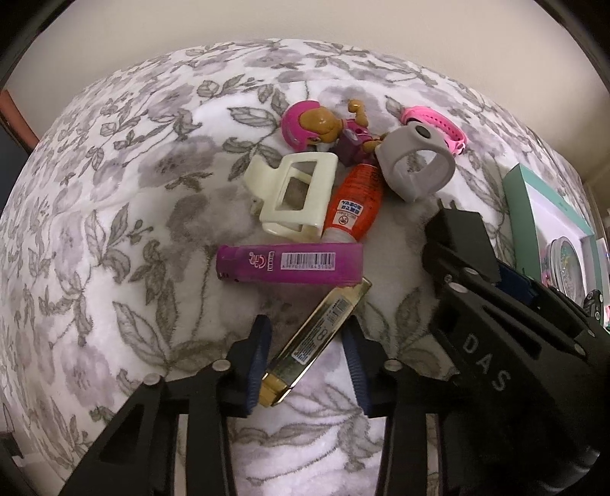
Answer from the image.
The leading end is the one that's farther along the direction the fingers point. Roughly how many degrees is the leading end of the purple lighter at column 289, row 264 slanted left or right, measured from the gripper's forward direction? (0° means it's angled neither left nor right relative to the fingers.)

71 degrees left.

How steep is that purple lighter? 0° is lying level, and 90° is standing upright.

19 degrees.

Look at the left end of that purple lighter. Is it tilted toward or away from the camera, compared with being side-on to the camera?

Away from the camera.

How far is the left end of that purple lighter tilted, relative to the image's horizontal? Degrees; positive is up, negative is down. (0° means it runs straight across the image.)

1

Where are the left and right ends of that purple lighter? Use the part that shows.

column 216, row 263 and column 362, row 264

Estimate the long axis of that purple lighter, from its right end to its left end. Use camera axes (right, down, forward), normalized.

x=-0.95, y=0.01, z=0.32

